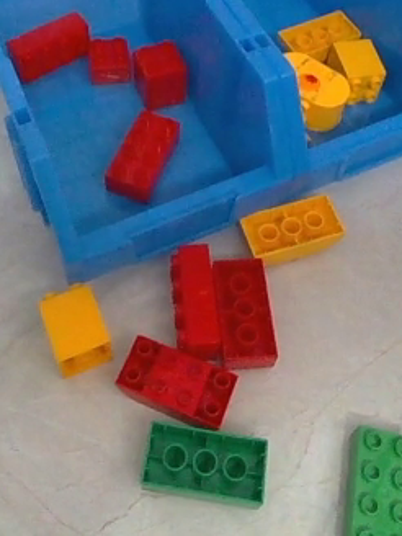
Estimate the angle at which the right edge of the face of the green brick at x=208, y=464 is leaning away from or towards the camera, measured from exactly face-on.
Away by 5 degrees.

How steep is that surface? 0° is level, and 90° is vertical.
4 degrees.

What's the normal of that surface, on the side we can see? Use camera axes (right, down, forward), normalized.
[0.07, -0.38, -0.92]

